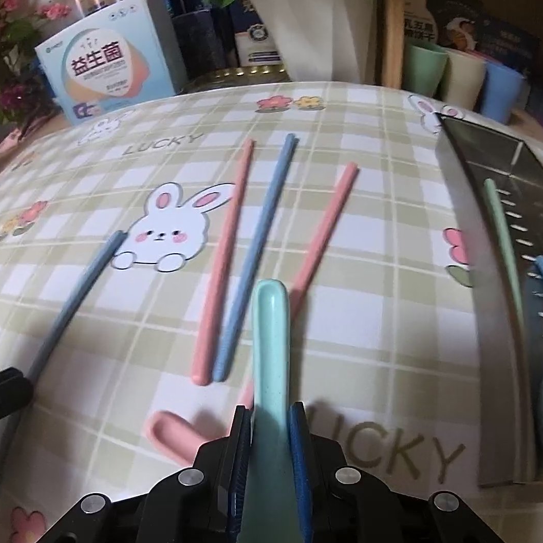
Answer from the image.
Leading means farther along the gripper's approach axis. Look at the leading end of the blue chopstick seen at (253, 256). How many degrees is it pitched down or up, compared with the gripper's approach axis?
up by 49°
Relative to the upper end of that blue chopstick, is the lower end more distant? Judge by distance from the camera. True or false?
false
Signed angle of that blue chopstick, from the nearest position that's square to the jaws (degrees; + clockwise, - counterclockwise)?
15
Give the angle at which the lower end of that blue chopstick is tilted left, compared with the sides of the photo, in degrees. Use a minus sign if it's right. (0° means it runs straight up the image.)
17
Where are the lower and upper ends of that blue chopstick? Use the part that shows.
(218, 382) and (293, 133)
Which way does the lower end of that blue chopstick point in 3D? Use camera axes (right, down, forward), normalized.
(-0.19, 0.77, -0.61)
